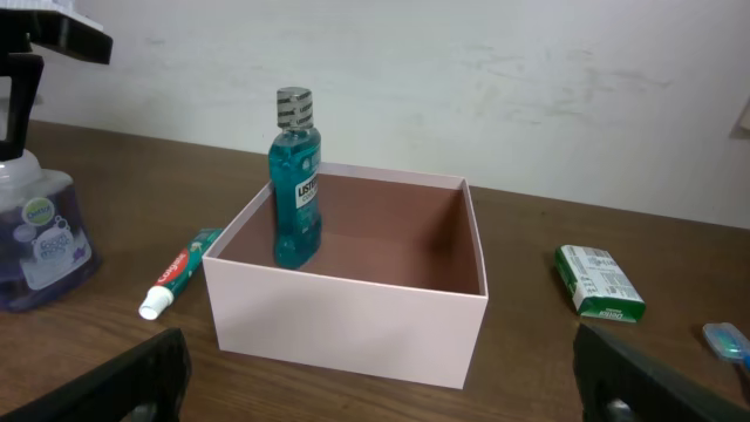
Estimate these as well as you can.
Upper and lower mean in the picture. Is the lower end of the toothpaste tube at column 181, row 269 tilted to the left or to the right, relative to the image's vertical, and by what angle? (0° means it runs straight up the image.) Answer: to the left by 37 deg
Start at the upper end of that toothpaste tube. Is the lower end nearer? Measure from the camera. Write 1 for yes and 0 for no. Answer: 1
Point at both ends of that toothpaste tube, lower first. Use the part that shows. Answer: column 144, row 318 and column 214, row 225
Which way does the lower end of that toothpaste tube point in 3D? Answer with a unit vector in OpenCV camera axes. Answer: [0.00, 0.46, -0.89]
